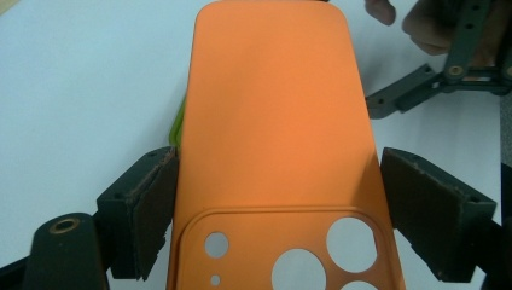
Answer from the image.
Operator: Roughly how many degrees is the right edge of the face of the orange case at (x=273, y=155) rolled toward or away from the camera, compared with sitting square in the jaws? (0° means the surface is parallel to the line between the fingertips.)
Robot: 1 deg away from the camera
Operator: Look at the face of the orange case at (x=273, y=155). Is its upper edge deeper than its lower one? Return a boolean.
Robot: true
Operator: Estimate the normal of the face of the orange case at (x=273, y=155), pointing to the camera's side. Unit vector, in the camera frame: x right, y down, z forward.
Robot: x=0.03, y=-0.42, z=-0.91
